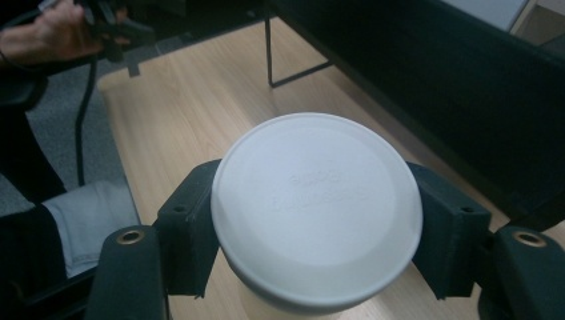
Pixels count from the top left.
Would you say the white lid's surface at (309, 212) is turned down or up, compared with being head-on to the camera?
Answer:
up
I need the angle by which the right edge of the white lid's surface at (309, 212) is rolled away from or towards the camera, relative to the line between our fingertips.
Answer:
0°
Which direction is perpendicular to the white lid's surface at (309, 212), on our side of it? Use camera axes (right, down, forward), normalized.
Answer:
(0.00, -0.57, -0.82)
